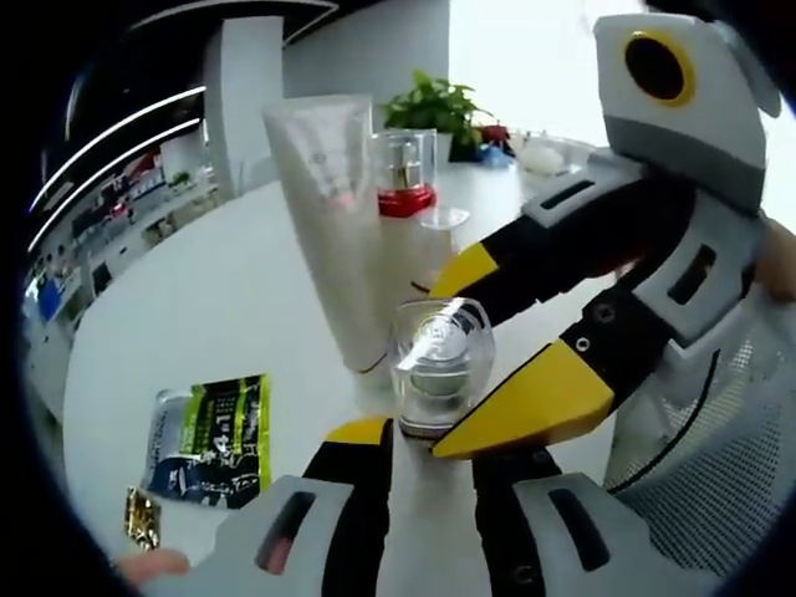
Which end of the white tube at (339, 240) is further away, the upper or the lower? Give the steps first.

Ends: lower (379, 387); upper (315, 93)
Axis, upper to lower (right, down, forward): x=0.11, y=0.80, z=0.58
Result: lower

